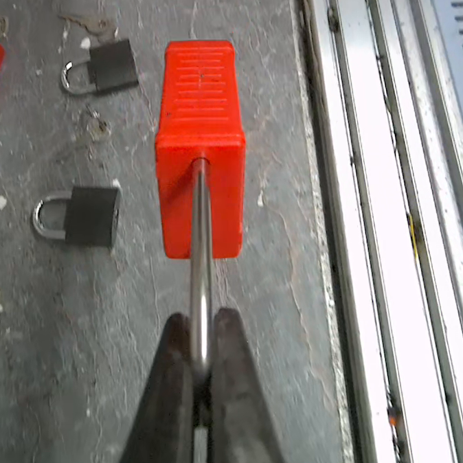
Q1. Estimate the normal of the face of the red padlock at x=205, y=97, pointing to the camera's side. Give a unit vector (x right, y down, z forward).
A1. (0.01, -0.65, -0.76)

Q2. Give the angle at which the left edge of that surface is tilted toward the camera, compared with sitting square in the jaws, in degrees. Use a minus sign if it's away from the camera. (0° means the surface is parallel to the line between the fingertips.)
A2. -2

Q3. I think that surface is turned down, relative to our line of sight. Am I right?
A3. no

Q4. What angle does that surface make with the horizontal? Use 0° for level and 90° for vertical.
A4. 33 degrees

